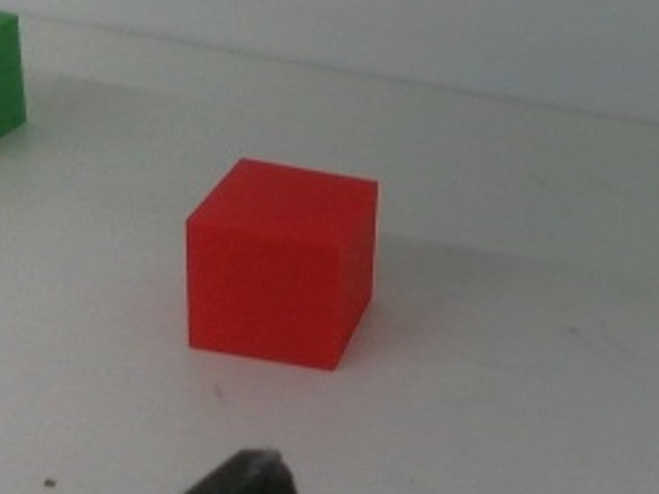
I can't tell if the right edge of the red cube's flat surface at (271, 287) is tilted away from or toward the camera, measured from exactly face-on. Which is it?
toward
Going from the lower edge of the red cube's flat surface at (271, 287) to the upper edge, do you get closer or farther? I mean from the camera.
closer
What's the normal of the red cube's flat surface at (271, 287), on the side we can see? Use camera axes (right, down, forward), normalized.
[-0.25, 0.50, -0.83]
